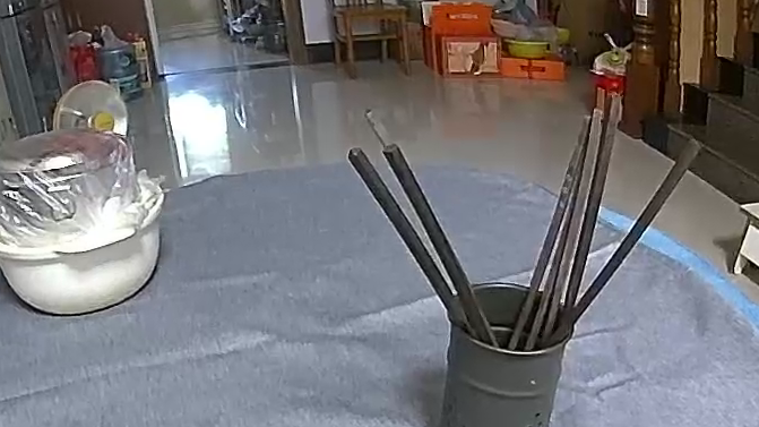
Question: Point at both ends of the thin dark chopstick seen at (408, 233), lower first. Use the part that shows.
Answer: (461, 320) and (351, 149)

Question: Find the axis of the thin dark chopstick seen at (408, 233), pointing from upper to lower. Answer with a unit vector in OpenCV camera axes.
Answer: x=0.49, y=0.71, z=0.50

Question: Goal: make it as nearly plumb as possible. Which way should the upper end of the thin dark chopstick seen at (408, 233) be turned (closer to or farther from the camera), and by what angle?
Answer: turn it farther from the camera by 17 degrees

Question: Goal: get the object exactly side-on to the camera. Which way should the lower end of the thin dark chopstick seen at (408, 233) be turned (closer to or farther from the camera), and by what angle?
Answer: turn it closer to the camera by 33 degrees

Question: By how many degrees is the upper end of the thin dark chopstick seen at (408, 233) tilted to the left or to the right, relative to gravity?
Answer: left by 29 degrees

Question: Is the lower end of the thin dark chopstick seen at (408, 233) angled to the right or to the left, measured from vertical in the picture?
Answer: right

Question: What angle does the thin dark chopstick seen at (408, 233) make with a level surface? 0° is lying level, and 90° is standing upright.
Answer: 58 degrees

